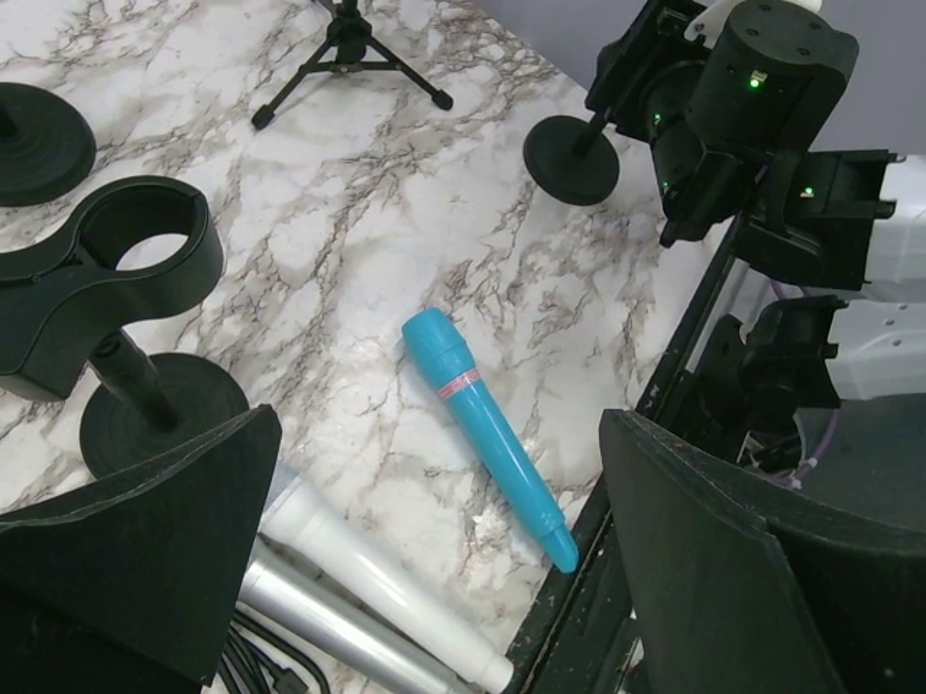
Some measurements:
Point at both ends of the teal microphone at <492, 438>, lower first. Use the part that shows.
<575, 570> and <414, 315>
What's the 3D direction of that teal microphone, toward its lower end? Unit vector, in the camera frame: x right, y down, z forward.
[0.53, 0.84, -0.09]
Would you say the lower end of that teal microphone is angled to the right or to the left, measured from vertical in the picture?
right
